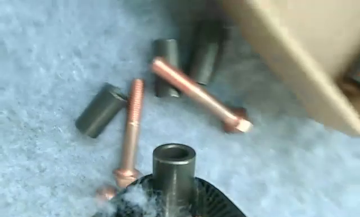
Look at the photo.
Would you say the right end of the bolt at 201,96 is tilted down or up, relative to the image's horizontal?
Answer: Down
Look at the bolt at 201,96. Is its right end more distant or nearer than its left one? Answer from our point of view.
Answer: More distant
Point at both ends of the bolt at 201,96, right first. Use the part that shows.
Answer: 249,129 and 152,61
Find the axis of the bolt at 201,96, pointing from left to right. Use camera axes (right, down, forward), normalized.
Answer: (0.80, 0.52, 0.31)
